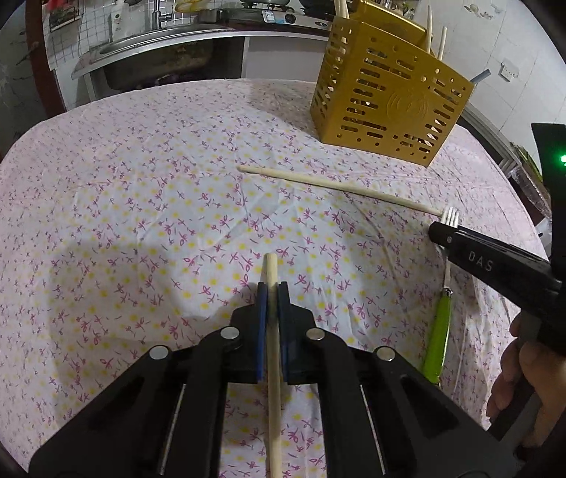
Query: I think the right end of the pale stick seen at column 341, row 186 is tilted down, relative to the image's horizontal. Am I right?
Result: yep
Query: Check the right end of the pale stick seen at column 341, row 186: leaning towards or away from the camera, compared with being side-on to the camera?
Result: away from the camera
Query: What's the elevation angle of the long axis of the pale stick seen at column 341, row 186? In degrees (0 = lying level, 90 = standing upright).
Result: 1°
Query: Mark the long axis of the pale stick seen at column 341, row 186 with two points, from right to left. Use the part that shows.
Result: column 442, row 214 and column 237, row 167
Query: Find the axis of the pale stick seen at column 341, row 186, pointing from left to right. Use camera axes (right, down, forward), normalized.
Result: x=0.98, y=0.15, z=0.13
